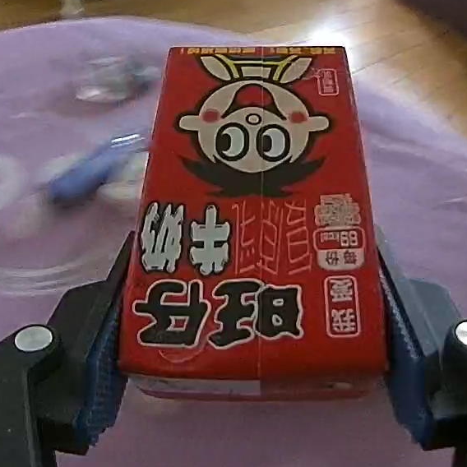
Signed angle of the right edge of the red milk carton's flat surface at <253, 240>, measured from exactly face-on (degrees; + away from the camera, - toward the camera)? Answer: -2
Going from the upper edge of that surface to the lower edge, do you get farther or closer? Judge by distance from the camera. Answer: closer
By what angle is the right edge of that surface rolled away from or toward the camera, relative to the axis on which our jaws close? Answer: 3 deg toward the camera
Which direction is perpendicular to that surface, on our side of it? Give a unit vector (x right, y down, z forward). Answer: x=-0.07, y=-0.42, z=-0.90
